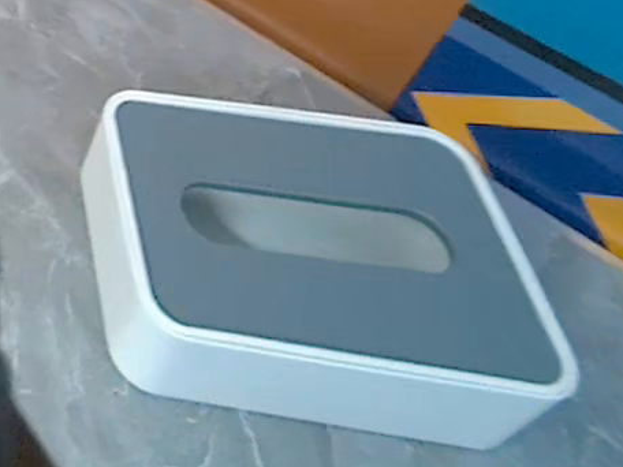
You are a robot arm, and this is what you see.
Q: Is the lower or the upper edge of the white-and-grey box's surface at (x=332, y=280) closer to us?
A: lower
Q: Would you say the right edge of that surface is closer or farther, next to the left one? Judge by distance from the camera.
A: farther
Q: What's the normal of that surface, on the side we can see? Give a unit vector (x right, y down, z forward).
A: [0.38, -0.52, -0.77]
